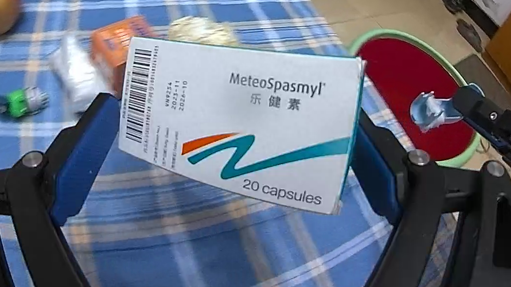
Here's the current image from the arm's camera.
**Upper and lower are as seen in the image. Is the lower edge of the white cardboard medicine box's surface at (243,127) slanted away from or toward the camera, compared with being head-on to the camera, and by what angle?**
4° away from the camera

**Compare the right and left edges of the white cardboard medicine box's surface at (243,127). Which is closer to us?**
The right edge

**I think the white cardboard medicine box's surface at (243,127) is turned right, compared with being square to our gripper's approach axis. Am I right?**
No

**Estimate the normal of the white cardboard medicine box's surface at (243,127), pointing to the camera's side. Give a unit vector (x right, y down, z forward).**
(-0.35, 0.12, -0.93)

